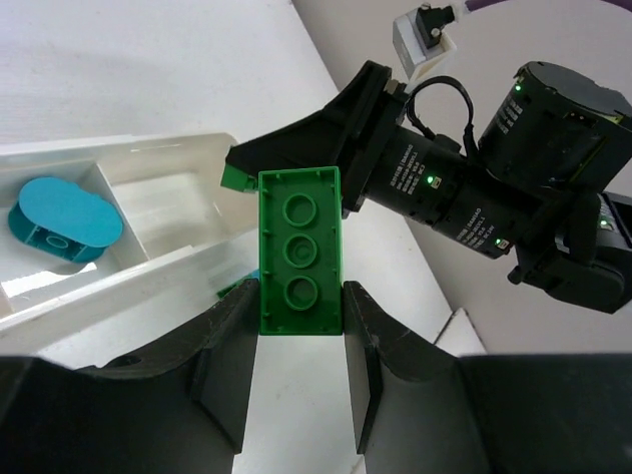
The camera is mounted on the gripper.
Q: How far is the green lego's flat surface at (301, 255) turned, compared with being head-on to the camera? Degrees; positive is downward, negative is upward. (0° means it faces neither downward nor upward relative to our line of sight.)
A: -7
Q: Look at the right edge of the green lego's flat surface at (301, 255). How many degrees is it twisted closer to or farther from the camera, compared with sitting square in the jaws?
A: 8° closer to the camera
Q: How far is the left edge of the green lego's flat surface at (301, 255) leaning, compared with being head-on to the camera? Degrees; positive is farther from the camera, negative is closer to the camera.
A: 11
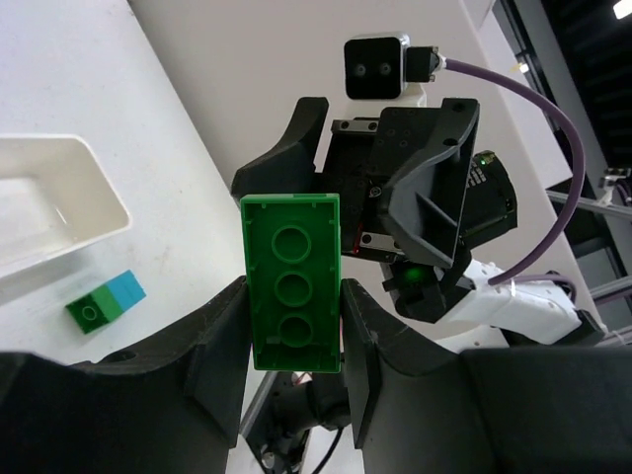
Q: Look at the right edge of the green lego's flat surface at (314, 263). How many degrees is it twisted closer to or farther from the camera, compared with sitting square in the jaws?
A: 3° closer to the camera
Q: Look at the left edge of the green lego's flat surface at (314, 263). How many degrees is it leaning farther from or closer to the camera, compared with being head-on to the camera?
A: 4° farther from the camera
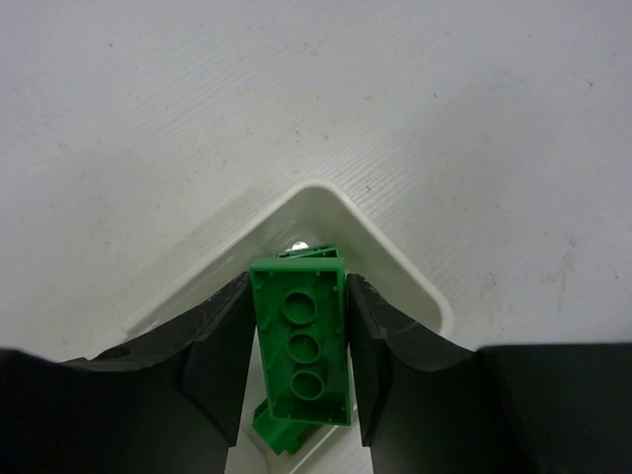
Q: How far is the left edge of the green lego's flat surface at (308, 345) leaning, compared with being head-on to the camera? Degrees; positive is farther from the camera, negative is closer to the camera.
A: 14
